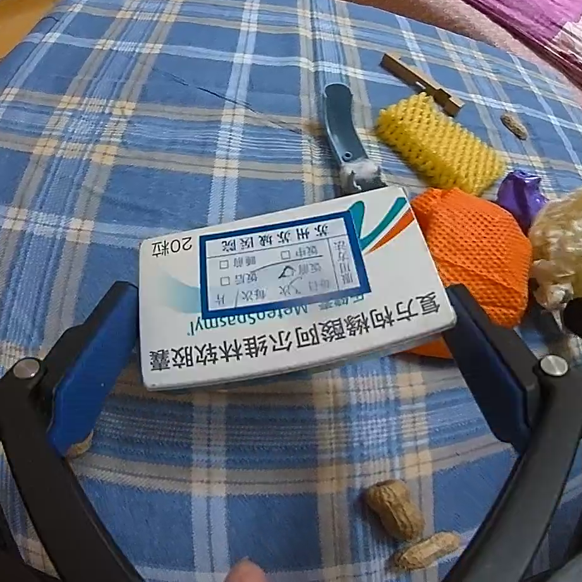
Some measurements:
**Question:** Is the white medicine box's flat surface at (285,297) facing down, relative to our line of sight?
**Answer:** No.

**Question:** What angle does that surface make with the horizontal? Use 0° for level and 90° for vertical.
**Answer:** 17°.

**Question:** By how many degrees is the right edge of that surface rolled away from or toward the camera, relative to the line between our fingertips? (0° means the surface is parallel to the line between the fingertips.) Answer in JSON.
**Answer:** {"direction": "toward", "degrees": 5}

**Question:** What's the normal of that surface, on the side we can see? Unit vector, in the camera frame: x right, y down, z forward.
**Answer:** x=-0.08, y=-0.35, z=-0.93

